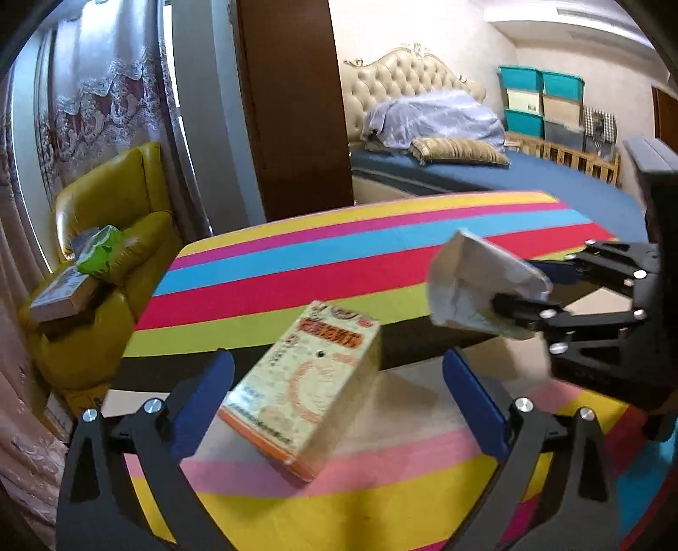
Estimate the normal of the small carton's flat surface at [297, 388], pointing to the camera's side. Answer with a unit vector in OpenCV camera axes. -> (-0.12, -0.79, -0.61)
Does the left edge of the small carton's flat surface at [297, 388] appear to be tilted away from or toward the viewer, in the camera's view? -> Away
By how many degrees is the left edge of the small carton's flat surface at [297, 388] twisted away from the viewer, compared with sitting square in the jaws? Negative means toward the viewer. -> 8
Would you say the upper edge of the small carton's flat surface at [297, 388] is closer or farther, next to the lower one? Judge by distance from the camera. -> Farther
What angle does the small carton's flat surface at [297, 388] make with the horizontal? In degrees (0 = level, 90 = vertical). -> 2°
